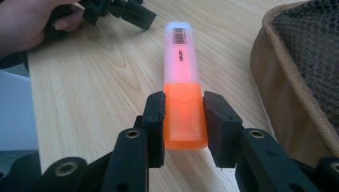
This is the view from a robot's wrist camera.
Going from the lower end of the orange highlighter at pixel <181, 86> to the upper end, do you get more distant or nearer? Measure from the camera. More distant
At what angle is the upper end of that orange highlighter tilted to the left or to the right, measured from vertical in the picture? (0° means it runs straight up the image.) Left by 3 deg
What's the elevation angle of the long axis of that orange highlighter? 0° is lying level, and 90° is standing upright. 4 deg
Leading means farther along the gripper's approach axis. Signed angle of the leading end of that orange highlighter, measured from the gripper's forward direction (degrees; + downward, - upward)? -38
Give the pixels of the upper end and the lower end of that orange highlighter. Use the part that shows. <178, 21> and <185, 148>
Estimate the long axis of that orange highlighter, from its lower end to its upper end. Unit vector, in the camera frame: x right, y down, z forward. [0.00, -0.83, 0.55]
